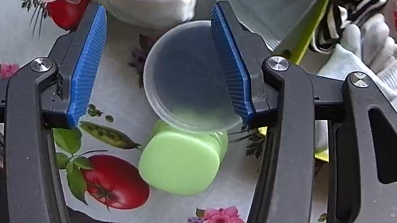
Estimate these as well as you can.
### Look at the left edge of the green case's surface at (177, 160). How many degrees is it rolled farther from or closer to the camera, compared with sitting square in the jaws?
15° farther

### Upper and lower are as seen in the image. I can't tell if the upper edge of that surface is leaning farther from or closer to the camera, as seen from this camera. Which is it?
closer

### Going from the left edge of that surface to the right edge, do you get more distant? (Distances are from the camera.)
no

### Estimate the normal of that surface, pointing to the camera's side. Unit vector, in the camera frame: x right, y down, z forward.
(-0.11, 0.31, -0.94)

